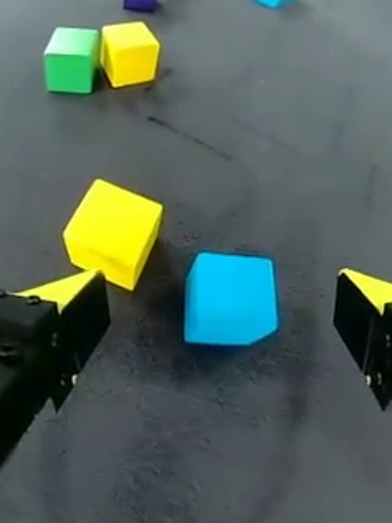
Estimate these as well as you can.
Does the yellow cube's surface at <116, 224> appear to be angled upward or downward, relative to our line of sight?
Up.
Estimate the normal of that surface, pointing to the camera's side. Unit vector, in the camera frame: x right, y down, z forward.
[0.18, -0.34, -0.92]
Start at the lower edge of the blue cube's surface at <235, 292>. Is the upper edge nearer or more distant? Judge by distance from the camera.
More distant.
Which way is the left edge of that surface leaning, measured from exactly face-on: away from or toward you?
Toward.
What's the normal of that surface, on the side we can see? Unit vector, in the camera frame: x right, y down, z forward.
[0.14, -0.38, -0.92]
